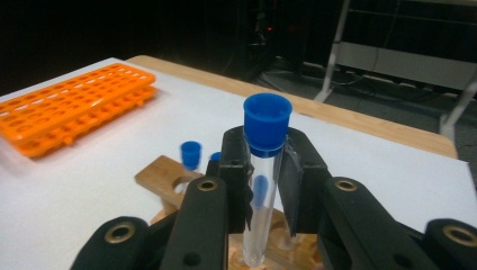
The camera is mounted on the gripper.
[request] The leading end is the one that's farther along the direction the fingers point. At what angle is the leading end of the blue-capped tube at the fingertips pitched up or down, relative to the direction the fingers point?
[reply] 74° down
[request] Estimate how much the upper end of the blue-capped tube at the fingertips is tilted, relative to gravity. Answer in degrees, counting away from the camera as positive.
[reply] 3
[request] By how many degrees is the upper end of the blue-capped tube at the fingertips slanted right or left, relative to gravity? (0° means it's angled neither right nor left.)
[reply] 1° left
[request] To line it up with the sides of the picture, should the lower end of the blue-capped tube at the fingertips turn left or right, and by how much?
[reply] turn it 5° right
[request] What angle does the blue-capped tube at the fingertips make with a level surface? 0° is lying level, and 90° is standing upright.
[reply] 87°
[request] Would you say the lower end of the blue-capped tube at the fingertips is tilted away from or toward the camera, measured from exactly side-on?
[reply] away
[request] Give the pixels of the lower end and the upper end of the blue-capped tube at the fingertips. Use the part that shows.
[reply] column 255, row 266 and column 270, row 93
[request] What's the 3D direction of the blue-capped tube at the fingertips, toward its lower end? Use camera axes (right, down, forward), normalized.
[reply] (0.00, 0.83, 0.56)
